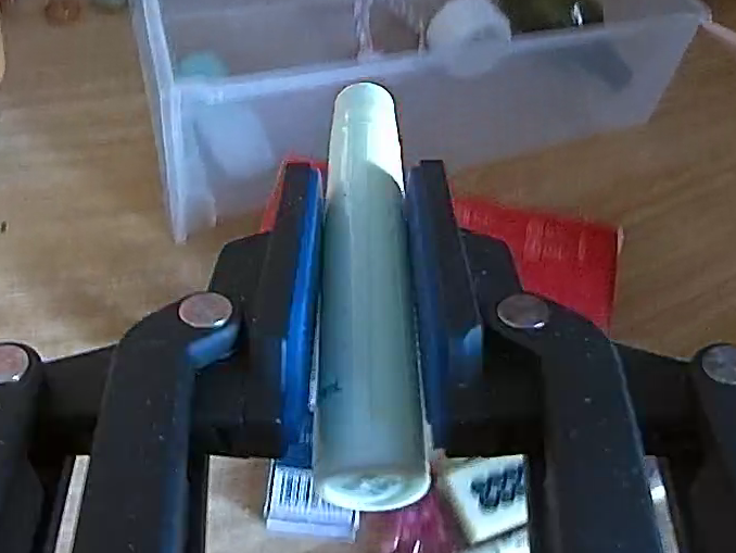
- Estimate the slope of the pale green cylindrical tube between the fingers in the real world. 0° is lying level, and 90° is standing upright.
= 5 deg
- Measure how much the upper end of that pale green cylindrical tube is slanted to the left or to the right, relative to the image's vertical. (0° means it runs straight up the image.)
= 1 deg to the left
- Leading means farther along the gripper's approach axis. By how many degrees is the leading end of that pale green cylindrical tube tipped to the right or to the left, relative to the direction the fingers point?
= 0 deg
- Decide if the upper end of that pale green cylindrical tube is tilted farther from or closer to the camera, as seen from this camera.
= Farther from the camera
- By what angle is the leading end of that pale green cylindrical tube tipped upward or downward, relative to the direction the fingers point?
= 14 deg upward
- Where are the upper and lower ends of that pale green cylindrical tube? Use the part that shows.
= (x=364, y=84) and (x=368, y=510)
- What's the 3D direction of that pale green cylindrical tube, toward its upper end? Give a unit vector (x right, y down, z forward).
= x=-0.01, y=-0.78, z=0.62
